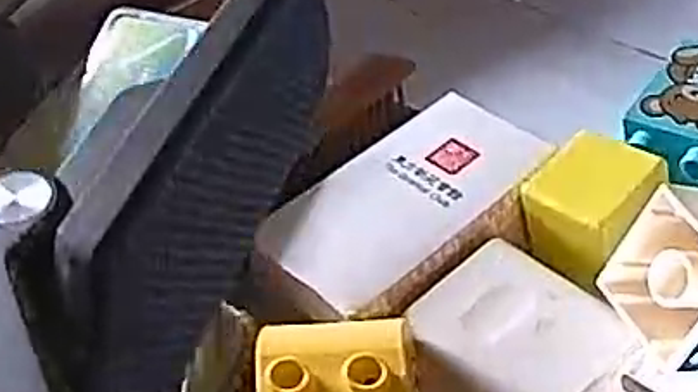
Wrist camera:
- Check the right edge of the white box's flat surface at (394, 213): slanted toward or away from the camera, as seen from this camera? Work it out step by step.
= Normal (right, down, forward): x=-0.19, y=-0.68, z=-0.71
Result: Toward.
